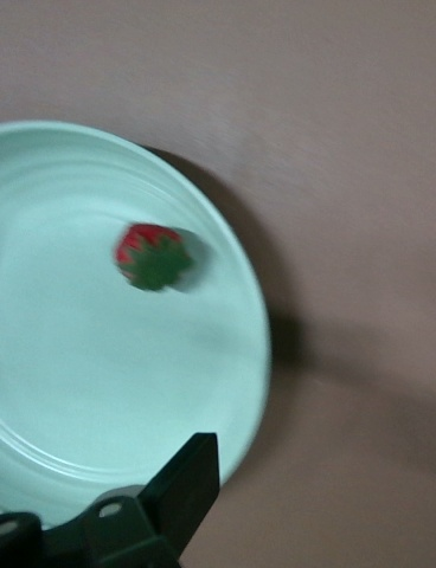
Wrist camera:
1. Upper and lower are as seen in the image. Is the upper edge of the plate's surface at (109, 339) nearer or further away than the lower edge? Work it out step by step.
Normal (right, down, forward): (-0.41, 0.12, -0.90)
Result: nearer
